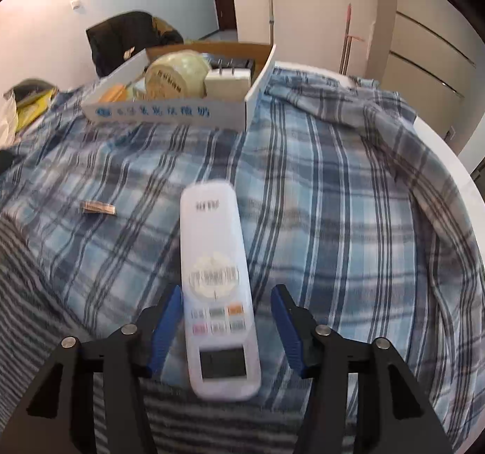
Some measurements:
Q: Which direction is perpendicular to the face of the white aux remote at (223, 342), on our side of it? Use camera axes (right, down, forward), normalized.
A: (-0.04, -0.50, -0.86)
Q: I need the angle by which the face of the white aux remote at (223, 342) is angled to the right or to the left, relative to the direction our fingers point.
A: 9° left
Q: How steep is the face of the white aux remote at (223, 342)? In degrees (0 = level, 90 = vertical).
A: 4°
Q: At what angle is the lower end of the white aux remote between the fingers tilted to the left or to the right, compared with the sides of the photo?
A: 6° right
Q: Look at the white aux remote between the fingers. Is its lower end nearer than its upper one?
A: yes
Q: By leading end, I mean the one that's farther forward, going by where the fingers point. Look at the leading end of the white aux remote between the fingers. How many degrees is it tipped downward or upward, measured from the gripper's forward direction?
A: 43° up
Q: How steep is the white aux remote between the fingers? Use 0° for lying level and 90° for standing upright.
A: 6°
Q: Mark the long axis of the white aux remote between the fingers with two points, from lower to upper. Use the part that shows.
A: (229, 401) and (206, 180)
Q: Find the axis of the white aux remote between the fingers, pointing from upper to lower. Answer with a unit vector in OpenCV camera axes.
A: (0.16, 0.83, -0.54)
